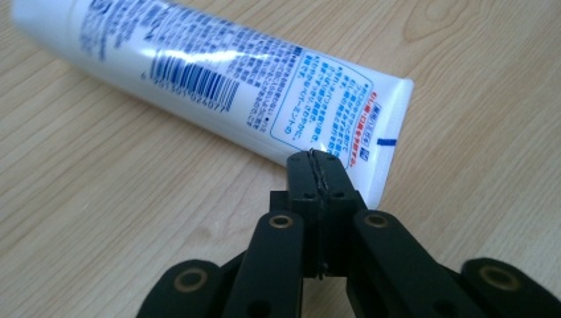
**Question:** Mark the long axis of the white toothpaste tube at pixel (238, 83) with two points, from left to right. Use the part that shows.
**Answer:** (12, 11) and (407, 136)

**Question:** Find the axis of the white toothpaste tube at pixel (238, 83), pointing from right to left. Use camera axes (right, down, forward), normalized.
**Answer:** [-0.95, -0.30, 0.00]

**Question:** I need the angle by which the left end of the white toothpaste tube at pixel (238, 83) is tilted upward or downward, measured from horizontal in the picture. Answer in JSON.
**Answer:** {"direction": "up", "degrees": 18}

